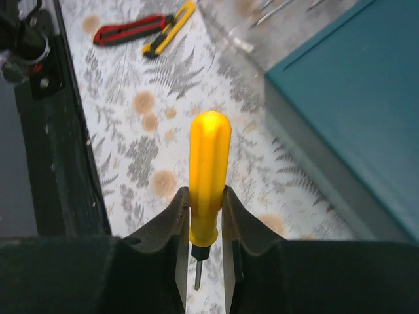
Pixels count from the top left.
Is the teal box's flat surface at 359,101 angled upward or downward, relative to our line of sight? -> upward
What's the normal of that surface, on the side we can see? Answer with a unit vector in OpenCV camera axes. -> x=-0.21, y=-0.20, z=-0.96
